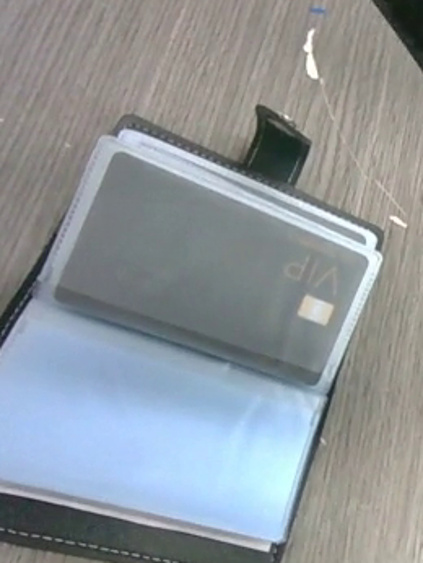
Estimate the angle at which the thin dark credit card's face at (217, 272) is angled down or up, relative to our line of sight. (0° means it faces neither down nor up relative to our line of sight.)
down by 4 degrees

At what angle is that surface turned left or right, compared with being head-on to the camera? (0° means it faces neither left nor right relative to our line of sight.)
left by 3 degrees

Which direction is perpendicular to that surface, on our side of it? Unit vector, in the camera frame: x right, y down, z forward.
[-0.06, 0.08, -0.99]

